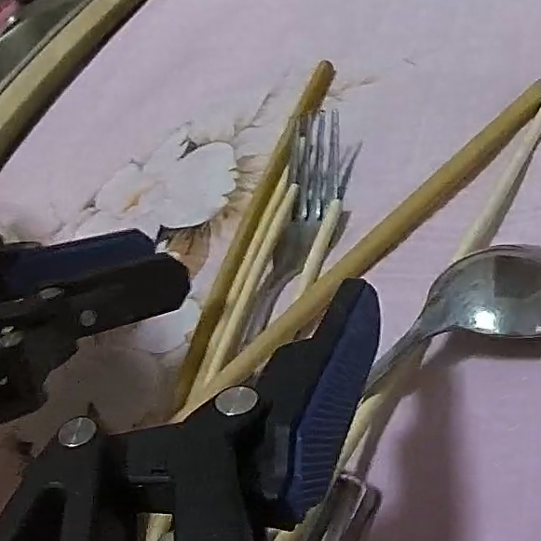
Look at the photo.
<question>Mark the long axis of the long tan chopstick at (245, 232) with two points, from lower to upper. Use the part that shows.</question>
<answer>(177, 406) and (328, 62)</answer>
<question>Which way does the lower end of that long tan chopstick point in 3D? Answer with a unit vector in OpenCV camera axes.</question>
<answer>(-0.35, 0.85, -0.40)</answer>
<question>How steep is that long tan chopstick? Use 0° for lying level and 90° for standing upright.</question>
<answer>1°</answer>
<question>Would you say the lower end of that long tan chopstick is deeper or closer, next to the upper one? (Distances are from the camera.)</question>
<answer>Closer</answer>
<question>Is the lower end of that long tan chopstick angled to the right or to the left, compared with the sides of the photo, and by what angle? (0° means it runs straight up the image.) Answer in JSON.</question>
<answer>{"direction": "left", "degrees": 24}</answer>
